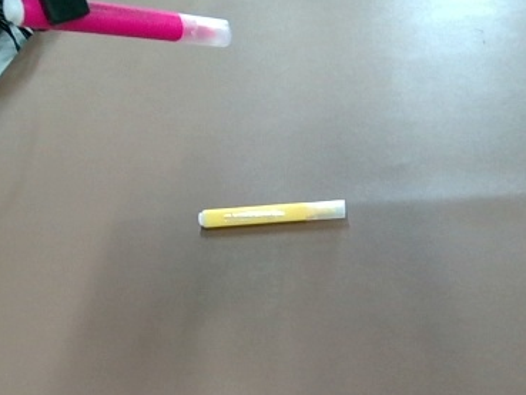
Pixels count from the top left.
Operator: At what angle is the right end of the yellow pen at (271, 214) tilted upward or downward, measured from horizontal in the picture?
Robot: 4 degrees up
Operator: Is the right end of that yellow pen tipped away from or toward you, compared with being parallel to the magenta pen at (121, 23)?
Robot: Toward
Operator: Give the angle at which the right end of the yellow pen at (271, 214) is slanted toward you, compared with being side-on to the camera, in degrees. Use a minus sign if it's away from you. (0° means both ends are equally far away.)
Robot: 3
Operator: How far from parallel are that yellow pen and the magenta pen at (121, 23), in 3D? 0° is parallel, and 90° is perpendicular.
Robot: 44 degrees
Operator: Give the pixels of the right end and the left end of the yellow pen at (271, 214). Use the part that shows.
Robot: (345, 208) and (198, 219)
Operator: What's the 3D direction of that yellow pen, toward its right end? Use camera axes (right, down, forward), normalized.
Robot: [0.99, -0.07, -0.07]
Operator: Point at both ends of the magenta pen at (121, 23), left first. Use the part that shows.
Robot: (3, 14) and (231, 31)
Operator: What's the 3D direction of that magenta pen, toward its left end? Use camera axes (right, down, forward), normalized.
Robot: [-0.76, 0.10, -0.64]
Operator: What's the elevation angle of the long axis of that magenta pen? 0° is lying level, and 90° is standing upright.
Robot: 22 degrees
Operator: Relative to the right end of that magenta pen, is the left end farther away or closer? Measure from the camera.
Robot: Closer
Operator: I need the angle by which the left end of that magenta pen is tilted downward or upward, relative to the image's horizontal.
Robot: 4 degrees up
